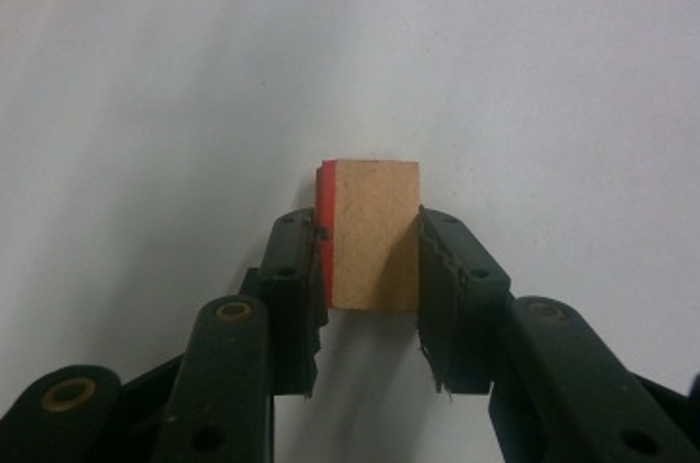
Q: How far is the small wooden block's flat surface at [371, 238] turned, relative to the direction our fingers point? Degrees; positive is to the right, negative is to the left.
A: 2
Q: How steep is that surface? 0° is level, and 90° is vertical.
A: 6 degrees
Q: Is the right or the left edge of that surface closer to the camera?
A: the left edge
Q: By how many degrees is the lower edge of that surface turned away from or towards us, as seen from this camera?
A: towards us by 3 degrees
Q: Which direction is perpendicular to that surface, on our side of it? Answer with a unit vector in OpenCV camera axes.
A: [0.09, -0.06, -0.99]
